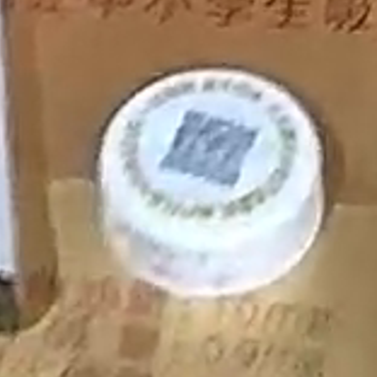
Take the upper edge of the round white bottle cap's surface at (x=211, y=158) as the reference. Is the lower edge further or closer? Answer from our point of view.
closer
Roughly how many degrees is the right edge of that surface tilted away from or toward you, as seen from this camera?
toward me by 4 deg
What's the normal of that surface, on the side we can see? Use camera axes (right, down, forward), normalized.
x=-0.06, y=-0.55, z=-0.83
